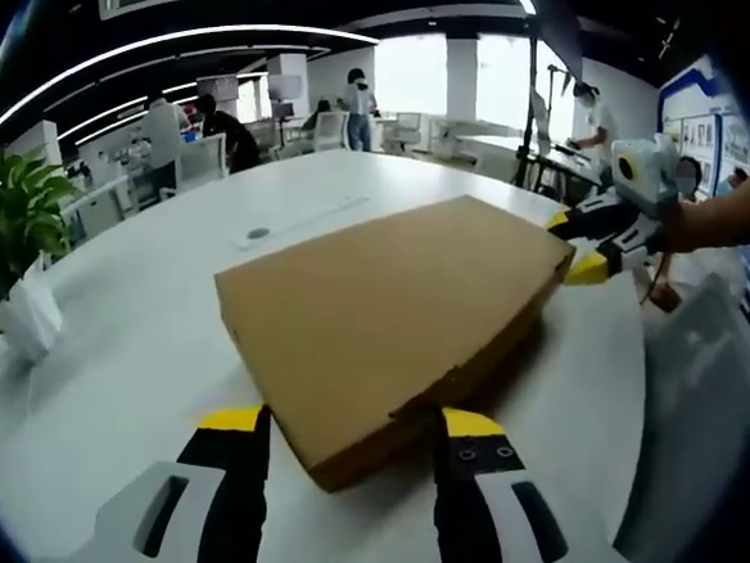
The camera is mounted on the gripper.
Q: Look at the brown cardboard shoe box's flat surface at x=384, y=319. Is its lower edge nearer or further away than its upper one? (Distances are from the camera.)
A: nearer
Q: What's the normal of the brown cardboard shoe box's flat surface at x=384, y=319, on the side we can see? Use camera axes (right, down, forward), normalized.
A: [0.05, -0.80, -0.60]
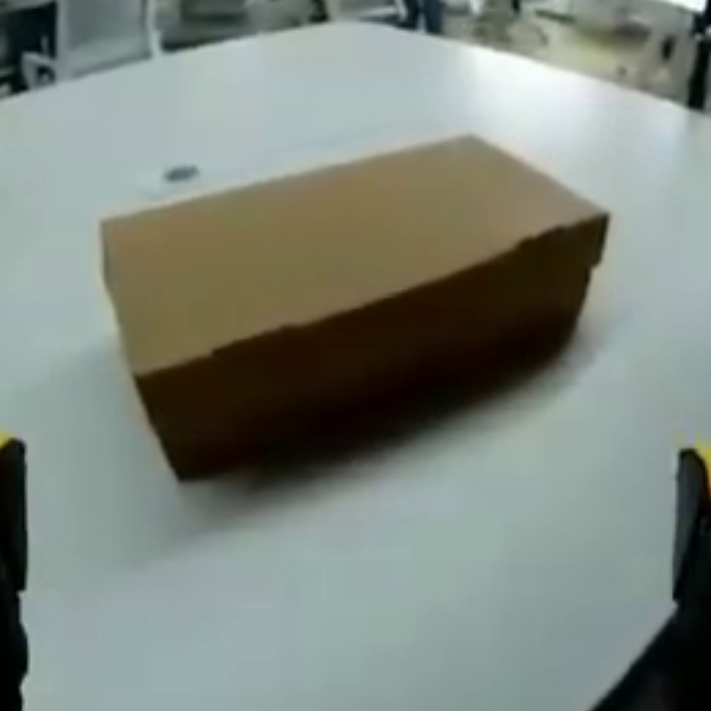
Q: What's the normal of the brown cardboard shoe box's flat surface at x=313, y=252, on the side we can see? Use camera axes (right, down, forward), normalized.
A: [-0.03, -0.72, -0.69]
